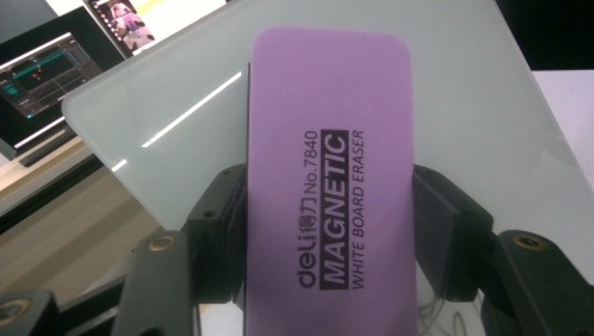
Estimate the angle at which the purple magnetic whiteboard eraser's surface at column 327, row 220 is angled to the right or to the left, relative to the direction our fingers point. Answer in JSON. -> {"direction": "right", "degrees": 9}
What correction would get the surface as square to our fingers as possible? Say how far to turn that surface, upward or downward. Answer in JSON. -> {"turn": "down", "degrees": 25}
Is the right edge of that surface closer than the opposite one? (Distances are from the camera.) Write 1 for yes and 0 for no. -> 0
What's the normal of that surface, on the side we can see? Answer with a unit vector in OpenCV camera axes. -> (0.14, -0.12, -0.98)
